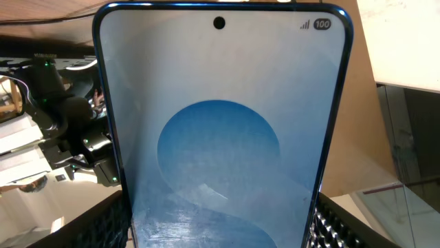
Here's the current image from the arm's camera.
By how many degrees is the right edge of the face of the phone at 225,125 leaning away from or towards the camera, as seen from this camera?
Towards by 1°
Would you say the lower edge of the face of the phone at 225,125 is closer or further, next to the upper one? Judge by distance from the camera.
Further
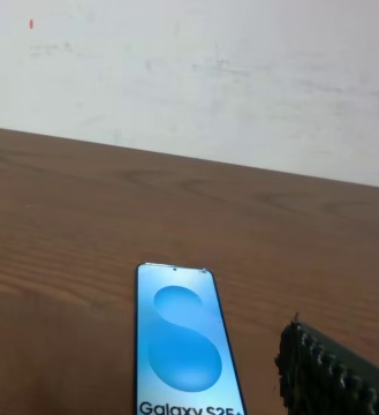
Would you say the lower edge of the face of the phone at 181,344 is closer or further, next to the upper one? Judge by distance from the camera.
Closer
